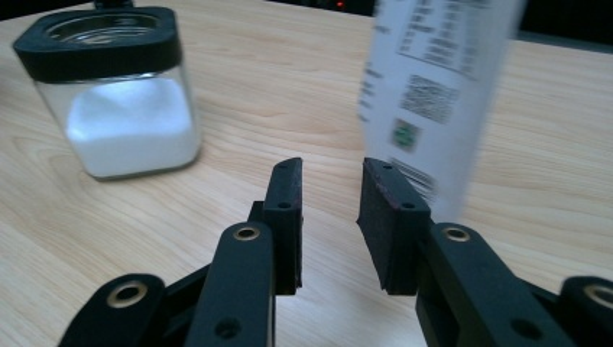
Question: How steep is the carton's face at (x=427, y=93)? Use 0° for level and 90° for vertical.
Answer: 77°

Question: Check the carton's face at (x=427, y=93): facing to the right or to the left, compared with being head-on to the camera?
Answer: Left

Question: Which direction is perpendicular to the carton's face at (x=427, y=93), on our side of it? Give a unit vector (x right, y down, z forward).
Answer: x=-0.79, y=0.18, z=-0.59

